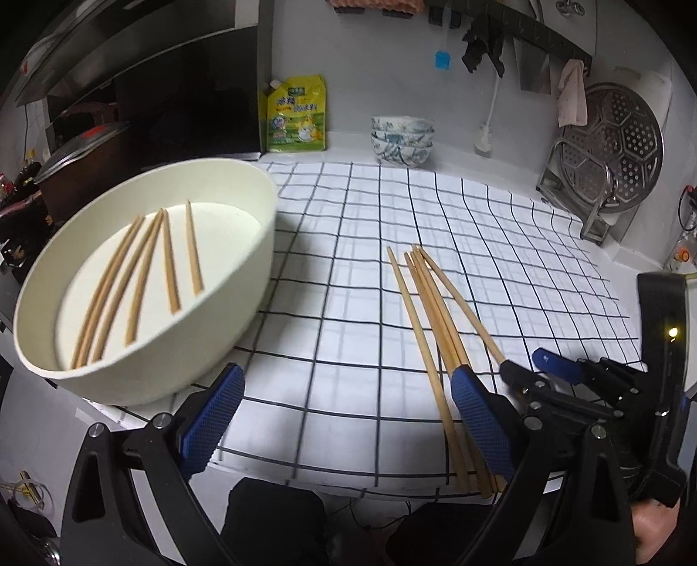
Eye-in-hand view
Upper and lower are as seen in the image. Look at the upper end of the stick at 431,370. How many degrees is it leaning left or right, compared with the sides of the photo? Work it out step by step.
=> Ends: upper 387,247; lower 465,493
Result: 18 deg left.
